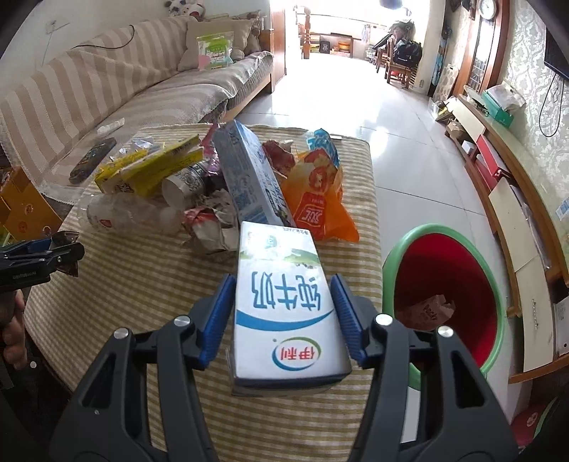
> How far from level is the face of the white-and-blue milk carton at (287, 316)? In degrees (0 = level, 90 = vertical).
23°
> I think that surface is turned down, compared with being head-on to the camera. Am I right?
No
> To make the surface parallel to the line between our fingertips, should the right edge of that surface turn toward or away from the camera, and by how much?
Turn it 12° toward the camera
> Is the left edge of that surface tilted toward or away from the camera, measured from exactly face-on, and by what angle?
15° toward
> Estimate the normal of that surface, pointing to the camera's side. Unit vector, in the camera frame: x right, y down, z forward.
[0.21, -0.80, -0.56]
